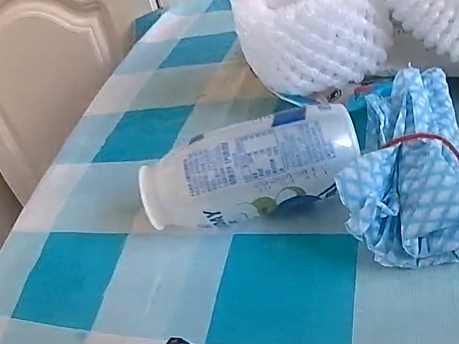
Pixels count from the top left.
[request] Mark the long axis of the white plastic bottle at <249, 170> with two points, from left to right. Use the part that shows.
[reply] <142, 206> and <358, 137>
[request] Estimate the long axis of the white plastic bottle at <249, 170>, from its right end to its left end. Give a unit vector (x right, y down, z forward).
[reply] (-0.94, 0.30, 0.14)
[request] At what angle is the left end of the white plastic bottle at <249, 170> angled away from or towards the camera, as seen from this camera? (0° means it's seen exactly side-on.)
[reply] Away from the camera by 6°
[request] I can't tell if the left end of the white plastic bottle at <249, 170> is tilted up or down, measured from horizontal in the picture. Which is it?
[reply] Down
